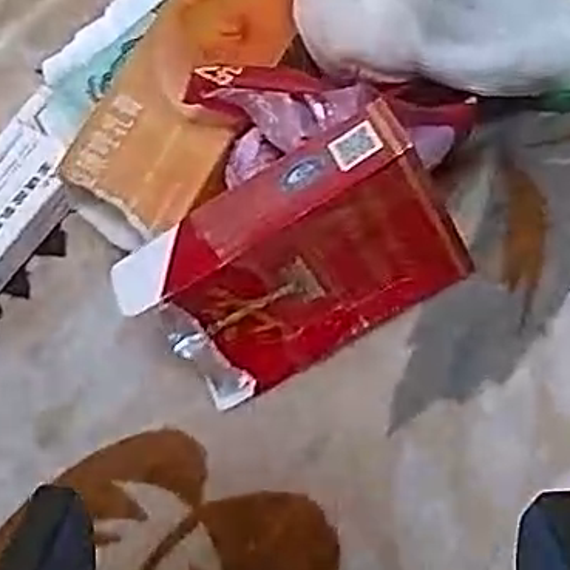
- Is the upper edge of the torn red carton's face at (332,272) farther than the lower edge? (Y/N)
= N
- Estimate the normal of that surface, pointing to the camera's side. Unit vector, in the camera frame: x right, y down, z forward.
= x=0.24, y=0.65, z=-0.72
